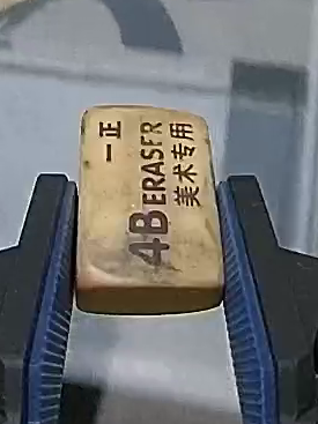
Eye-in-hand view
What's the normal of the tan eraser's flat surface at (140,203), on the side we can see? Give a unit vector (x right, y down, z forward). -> x=0.03, y=-0.59, z=-0.81
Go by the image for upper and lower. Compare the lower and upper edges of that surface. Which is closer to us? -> Lower
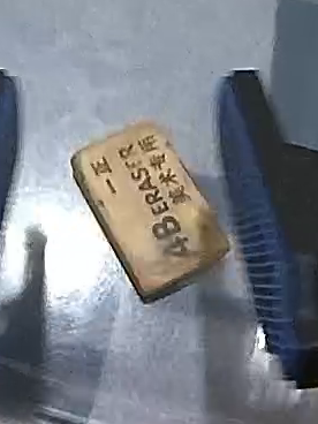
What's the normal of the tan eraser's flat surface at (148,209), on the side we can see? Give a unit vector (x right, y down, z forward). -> x=0.08, y=-0.24, z=-0.97
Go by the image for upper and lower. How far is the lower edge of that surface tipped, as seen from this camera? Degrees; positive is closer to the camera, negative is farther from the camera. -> 14
